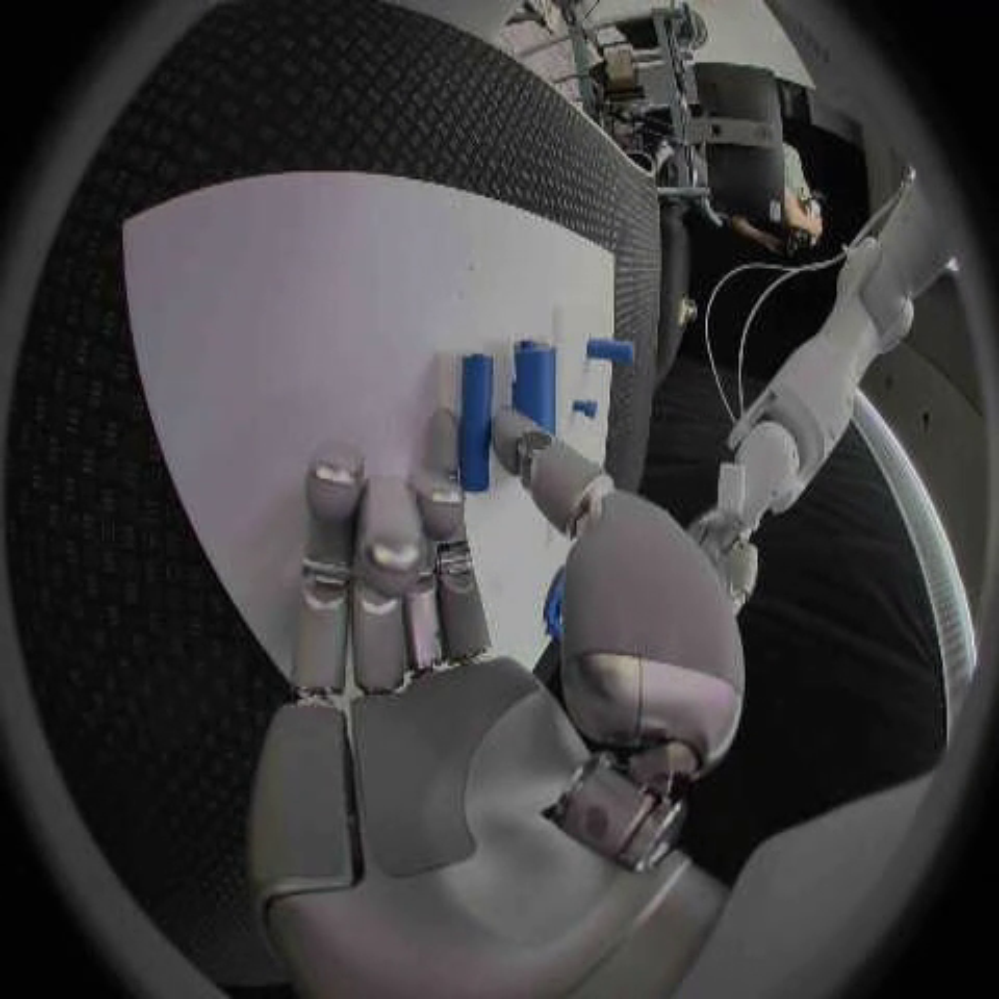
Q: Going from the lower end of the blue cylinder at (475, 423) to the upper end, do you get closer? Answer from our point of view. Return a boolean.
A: true
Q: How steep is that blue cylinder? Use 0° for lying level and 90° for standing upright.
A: 1 degree
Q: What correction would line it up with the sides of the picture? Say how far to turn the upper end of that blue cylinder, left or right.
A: turn it 1 degree left
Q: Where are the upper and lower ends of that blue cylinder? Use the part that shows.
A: (477, 354) and (473, 492)
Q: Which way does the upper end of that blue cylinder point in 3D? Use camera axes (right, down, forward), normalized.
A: [0.05, -0.93, -0.36]
